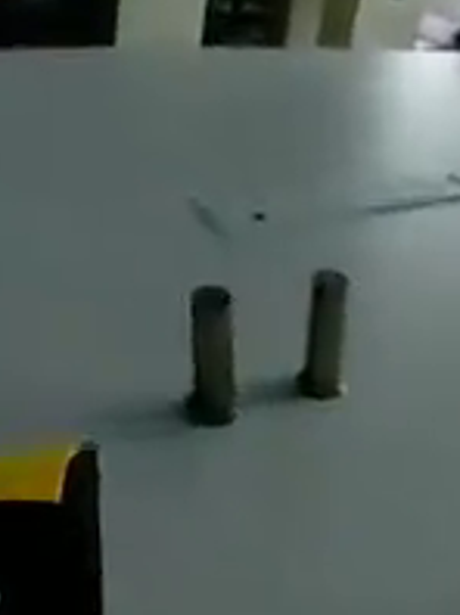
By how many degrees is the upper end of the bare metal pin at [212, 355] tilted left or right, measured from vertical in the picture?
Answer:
Left by 1 degree
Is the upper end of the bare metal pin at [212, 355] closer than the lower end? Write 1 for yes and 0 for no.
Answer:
1
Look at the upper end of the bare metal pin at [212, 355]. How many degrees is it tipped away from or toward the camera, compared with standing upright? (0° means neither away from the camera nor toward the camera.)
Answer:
Away by 2 degrees
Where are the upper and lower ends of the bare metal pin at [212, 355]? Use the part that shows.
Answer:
[211, 287] and [215, 424]
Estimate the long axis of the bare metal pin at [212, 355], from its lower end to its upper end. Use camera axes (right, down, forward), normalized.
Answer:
[0.02, -0.85, -0.53]
